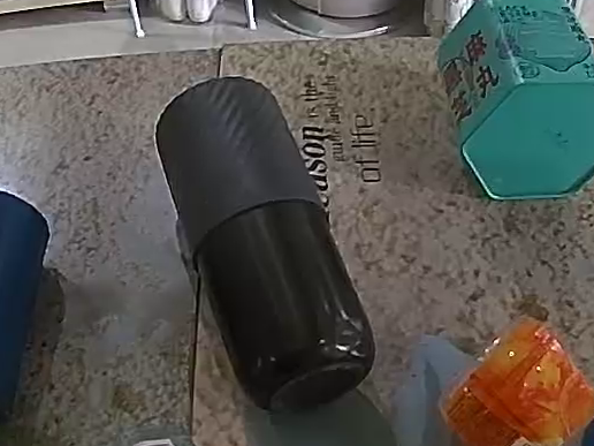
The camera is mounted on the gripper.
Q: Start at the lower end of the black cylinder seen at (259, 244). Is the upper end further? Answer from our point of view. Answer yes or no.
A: Yes
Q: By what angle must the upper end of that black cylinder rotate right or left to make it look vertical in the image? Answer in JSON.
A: {"turn": "right", "degrees": 20}
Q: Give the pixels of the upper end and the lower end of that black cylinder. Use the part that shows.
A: (201, 83) and (319, 405)
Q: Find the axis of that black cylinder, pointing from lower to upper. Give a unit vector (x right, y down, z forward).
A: [-0.33, -0.82, 0.47]
